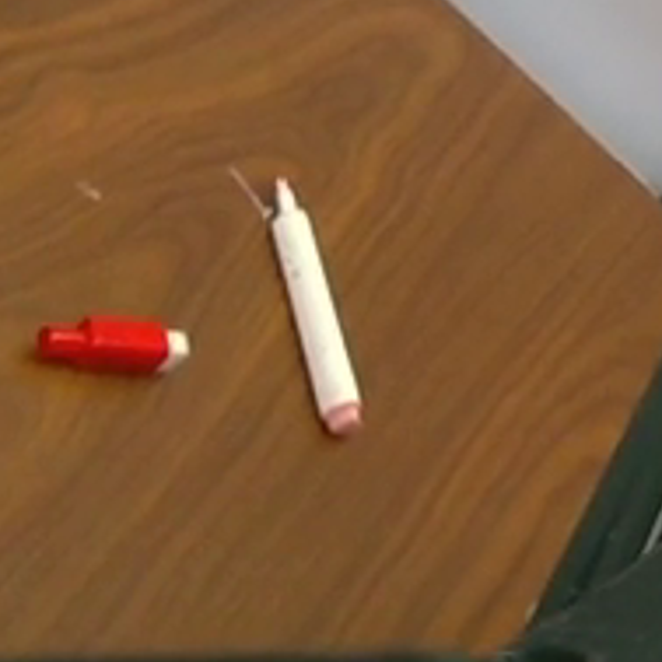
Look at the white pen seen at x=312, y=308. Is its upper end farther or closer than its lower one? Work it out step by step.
Ends: upper x=277, y=181; lower x=347, y=433
Axis, lower to upper (right, down, forward): [-0.22, -0.80, 0.57]
Result: farther
